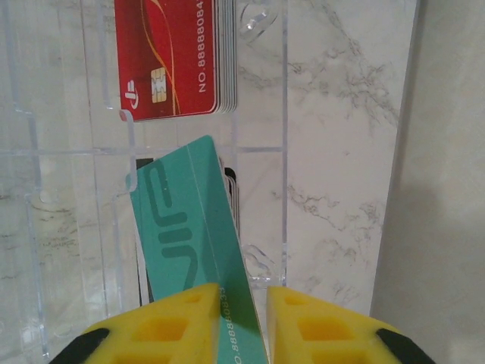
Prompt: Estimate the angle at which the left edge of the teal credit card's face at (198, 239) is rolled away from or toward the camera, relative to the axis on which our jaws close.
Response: 30° away

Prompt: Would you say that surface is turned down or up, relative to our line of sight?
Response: down

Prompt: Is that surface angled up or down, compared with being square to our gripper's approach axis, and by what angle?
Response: 15° up

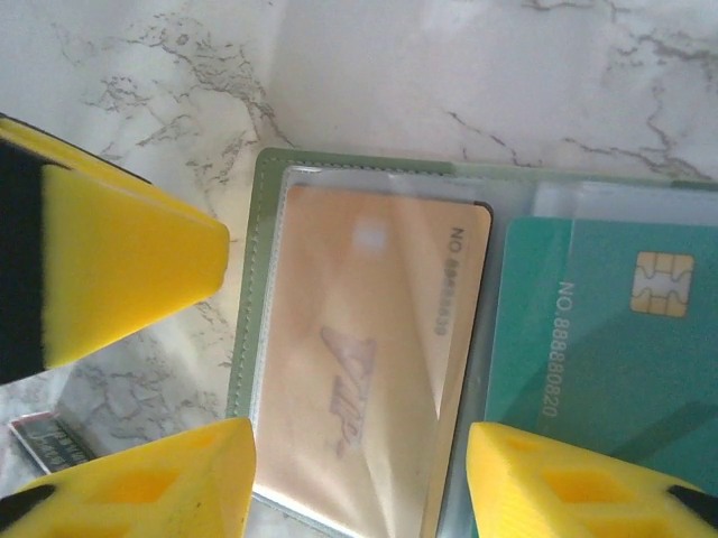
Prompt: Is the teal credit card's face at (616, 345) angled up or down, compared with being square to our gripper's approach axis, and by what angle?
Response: 25° up

